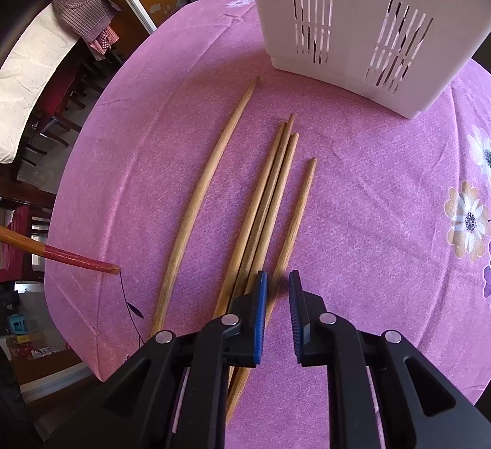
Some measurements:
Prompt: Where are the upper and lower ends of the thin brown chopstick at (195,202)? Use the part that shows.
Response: (259,77) and (155,337)

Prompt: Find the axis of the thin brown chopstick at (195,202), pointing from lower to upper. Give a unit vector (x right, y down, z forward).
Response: [0.36, -0.93, 0.04]

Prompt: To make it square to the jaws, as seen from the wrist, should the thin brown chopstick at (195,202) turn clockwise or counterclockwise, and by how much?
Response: Turn it 21 degrees counterclockwise

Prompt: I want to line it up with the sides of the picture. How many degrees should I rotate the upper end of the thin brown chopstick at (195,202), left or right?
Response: Turn it 22 degrees left

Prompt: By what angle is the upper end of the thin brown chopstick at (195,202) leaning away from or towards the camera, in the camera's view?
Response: 5 degrees away from the camera

